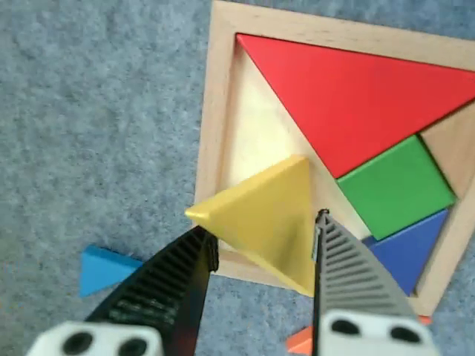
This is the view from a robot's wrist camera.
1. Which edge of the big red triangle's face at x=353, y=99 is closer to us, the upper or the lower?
Upper.
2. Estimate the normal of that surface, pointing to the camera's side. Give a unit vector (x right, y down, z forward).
[-0.11, 0.37, -0.92]
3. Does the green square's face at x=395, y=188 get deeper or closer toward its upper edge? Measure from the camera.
Closer.
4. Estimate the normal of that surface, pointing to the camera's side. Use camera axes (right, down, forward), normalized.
[-0.12, 0.42, -0.90]
